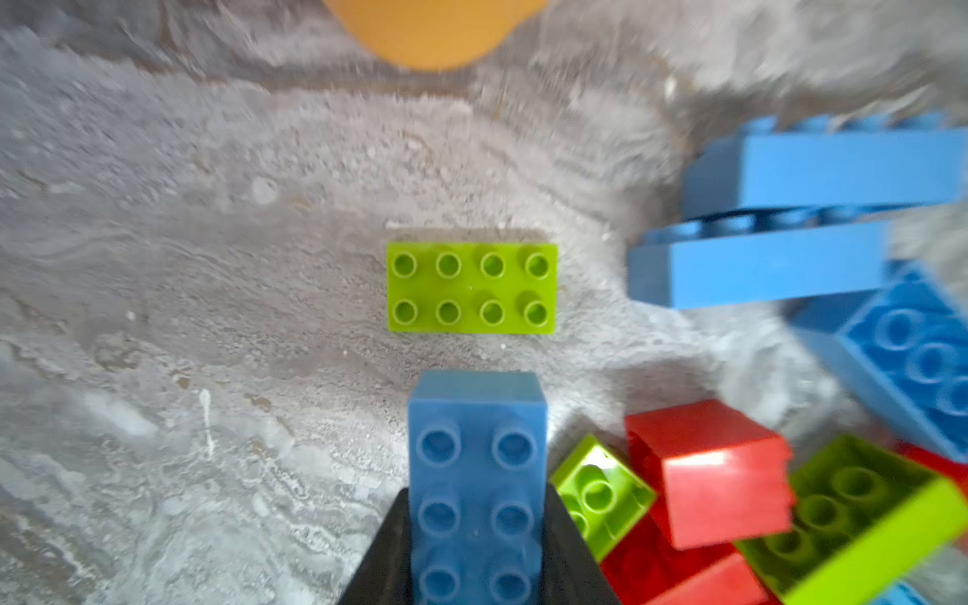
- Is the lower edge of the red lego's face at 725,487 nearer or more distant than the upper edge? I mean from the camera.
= More distant.
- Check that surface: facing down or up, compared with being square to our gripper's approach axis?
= Up.
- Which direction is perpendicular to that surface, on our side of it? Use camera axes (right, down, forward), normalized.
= x=-0.05, y=0.09, z=-1.00
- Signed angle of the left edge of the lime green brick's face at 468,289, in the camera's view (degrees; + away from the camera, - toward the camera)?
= 2
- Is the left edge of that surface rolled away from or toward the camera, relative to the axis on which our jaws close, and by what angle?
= Away from the camera by 2°.
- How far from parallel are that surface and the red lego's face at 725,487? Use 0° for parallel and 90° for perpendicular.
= 3°.
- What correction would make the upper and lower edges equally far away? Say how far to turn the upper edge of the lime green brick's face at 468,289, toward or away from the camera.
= Turn it away from the camera by 2°.
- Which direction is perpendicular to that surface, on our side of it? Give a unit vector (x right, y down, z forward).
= x=0.00, y=0.08, z=-1.00
